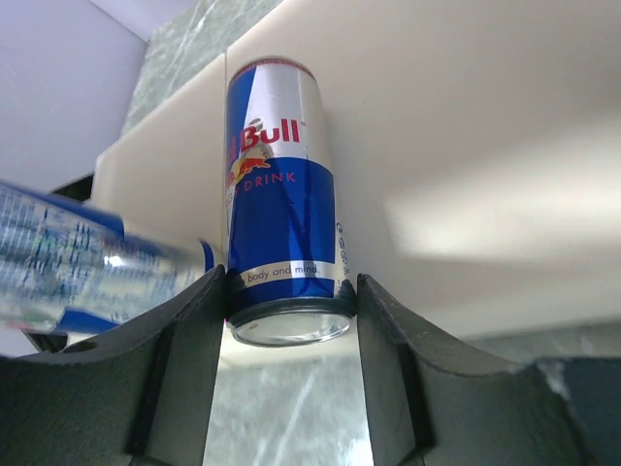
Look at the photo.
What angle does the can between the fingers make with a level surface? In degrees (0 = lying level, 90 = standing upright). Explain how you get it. Ends: upper column 268, row 57; lower column 298, row 344
Axis, lower to upper (right, down, forward): (-0.12, -0.90, 0.42)
Up: (-0.62, -0.28, -0.73)
Result: 1°
